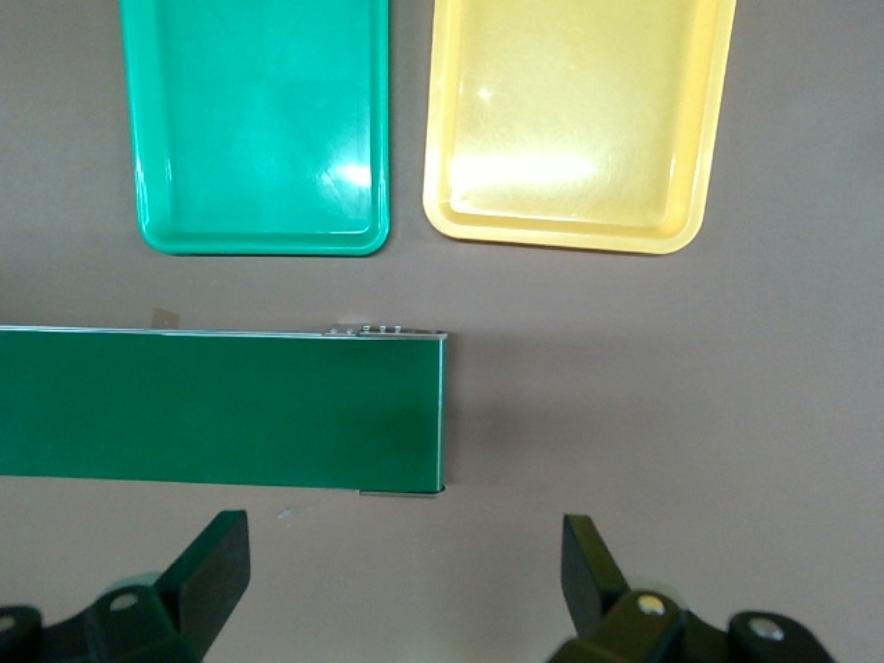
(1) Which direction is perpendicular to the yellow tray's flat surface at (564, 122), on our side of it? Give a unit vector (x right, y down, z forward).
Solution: (-0.06, 0.17, -0.98)
